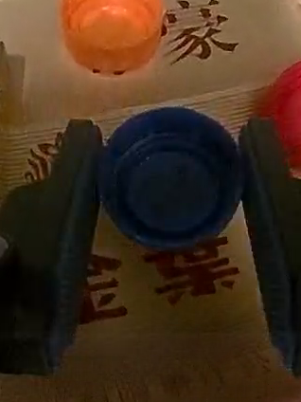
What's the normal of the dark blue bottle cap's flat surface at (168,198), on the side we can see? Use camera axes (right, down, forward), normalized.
(-0.02, 0.18, -0.98)
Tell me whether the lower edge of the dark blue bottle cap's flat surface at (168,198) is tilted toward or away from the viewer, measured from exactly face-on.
away from the viewer
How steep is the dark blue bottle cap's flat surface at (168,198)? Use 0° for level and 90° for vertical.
33 degrees
